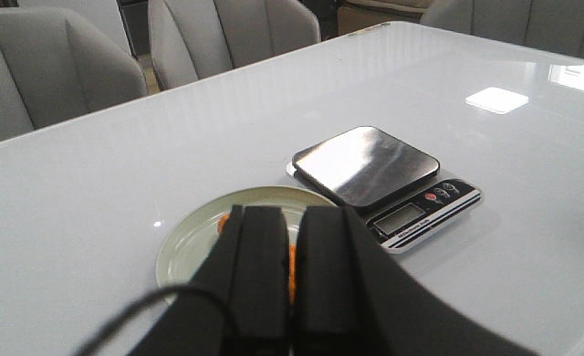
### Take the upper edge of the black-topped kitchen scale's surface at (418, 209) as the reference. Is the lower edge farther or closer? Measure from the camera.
closer

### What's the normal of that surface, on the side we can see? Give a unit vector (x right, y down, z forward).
[-0.03, -0.76, -0.65]

